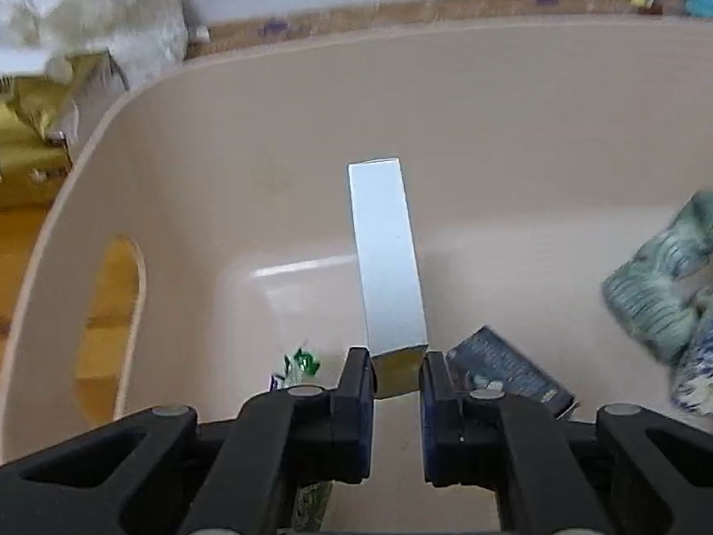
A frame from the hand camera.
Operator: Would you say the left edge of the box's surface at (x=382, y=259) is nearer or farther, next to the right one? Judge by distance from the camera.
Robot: farther
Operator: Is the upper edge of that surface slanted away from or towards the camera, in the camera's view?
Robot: away from the camera
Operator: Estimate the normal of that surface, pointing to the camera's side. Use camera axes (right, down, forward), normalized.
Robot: x=-0.20, y=-0.51, z=-0.83
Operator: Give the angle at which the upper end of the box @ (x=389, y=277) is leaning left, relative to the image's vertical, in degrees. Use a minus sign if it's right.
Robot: 9
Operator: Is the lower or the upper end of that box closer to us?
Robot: the lower end
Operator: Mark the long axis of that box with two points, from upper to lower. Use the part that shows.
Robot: (x=371, y=160) and (x=409, y=394)
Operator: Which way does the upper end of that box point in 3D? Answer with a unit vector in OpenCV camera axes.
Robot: x=-0.11, y=-0.84, z=0.53
